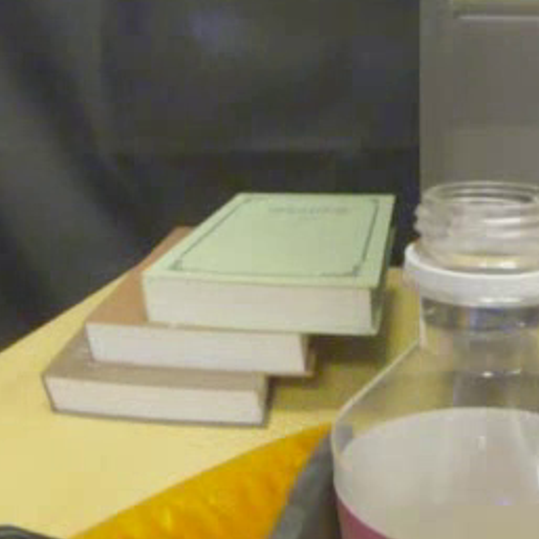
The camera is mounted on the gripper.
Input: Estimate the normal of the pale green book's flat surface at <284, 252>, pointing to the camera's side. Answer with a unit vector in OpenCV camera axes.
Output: [-0.06, -0.93, -0.36]
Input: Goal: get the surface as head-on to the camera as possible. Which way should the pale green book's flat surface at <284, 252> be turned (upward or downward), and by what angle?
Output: turn it downward by 70 degrees
